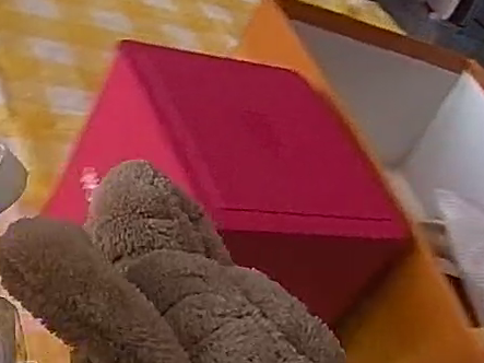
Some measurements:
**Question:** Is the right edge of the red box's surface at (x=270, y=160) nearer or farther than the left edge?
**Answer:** farther

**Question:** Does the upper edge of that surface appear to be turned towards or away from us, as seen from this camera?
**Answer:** away

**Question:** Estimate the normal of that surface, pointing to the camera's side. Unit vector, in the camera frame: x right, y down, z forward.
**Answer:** (0.48, -0.69, -0.54)

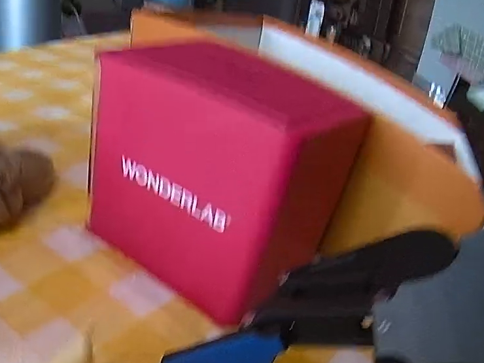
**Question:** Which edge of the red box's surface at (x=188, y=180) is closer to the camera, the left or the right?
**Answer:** right

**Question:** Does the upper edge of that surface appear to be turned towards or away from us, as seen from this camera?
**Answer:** towards

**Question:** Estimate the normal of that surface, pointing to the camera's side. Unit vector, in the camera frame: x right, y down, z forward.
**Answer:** (-0.49, 0.27, -0.83)

